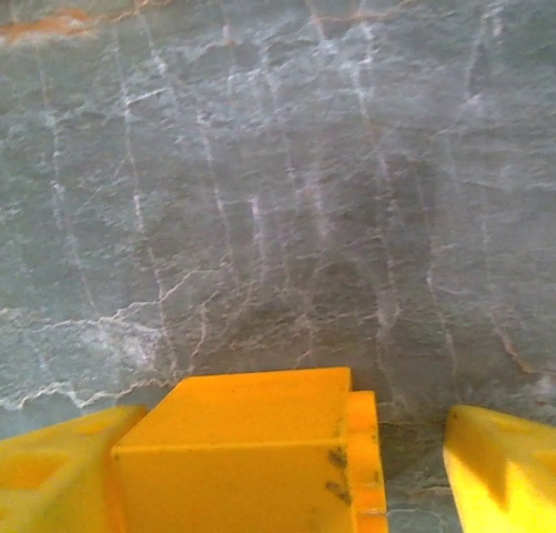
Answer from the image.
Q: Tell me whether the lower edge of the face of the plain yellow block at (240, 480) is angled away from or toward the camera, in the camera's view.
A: Away.
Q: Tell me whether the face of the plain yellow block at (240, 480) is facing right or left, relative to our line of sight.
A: Left.
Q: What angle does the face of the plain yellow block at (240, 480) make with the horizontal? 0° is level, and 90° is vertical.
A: 3°.
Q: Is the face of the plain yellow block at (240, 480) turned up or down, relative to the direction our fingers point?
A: Up.
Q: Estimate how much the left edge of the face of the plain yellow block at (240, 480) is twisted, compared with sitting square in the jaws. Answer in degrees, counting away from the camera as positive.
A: 8
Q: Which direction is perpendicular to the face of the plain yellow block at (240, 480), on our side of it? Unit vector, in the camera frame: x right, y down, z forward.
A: (-0.18, 0.09, -0.98)
